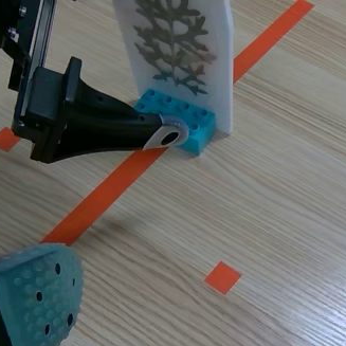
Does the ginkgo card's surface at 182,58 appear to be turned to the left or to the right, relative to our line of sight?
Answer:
left
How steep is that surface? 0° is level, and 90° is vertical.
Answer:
87 degrees
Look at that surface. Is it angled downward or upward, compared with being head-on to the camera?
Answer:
down
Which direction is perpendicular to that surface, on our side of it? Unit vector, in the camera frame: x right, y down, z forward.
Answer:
[-0.42, 0.77, -0.47]
